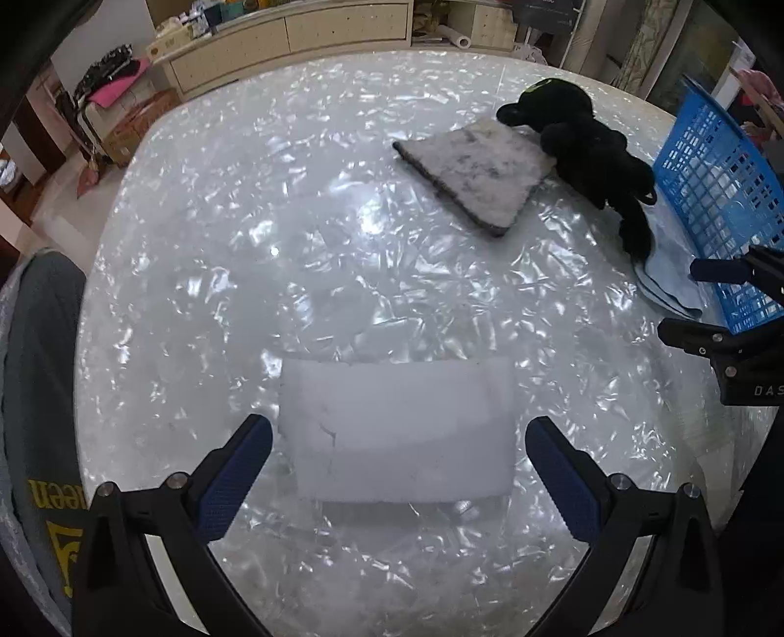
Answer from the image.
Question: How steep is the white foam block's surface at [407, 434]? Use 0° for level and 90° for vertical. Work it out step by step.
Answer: Normal (right, down, forward): (-0.02, -0.33, -0.95)
Up: (0.02, -0.35, -0.94)
Result: 2°

